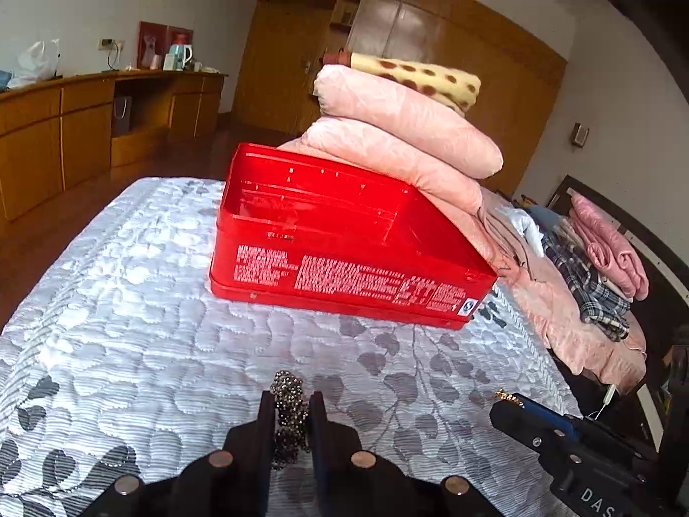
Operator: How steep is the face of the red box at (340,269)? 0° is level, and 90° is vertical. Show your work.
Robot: Normal (right, down, forward): [0.21, 0.55, -0.81]
Up: [0.33, -0.82, -0.47]
Result: 90 degrees
